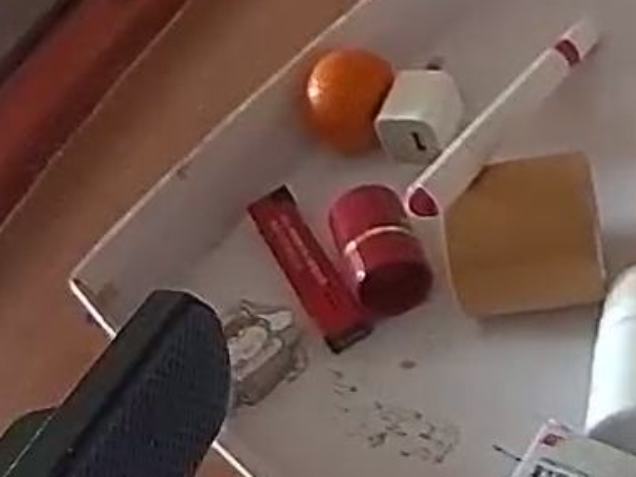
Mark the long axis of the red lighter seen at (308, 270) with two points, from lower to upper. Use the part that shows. (354, 343) and (263, 196)
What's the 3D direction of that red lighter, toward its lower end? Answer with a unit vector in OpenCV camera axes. (0.40, 0.63, -0.66)
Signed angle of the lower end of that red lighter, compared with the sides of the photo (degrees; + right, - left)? 32
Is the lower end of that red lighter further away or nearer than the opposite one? nearer
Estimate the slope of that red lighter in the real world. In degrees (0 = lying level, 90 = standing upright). 3 degrees
